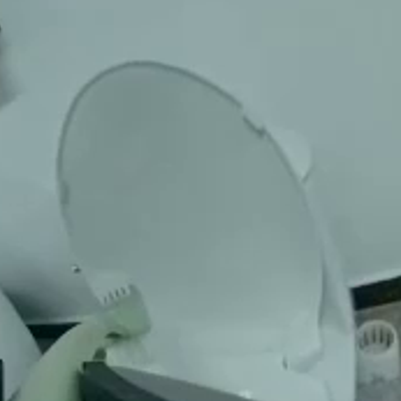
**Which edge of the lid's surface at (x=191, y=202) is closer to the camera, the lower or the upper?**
The upper edge.

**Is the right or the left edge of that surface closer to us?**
The right edge.

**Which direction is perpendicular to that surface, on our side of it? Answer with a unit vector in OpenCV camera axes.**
(-0.19, 0.39, -0.90)

